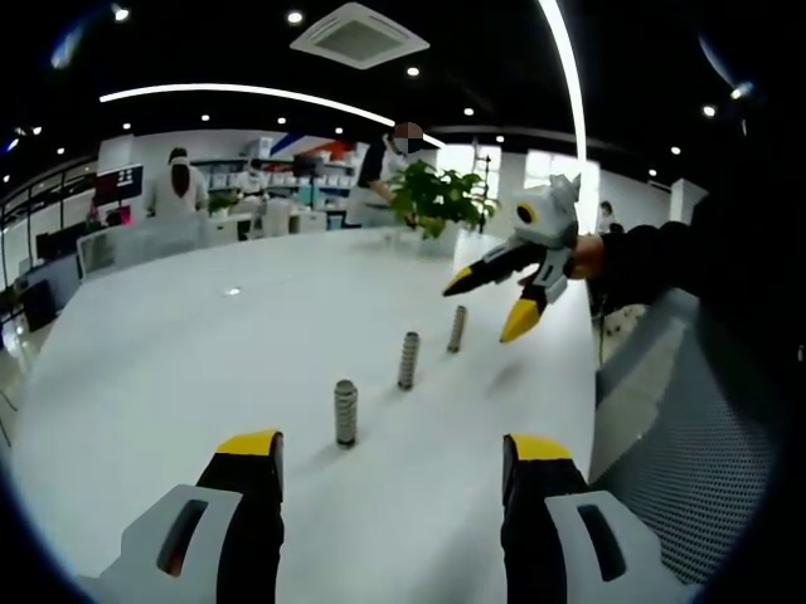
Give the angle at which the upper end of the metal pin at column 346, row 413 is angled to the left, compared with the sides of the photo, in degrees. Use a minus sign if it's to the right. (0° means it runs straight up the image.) 0
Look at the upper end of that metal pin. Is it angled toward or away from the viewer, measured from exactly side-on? Toward.
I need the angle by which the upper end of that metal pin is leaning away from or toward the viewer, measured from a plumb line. Toward by 1°.
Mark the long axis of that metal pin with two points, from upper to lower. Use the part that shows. column 346, row 380 and column 346, row 446
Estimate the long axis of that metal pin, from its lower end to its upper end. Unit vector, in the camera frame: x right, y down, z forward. x=0.13, y=-0.92, z=-0.36
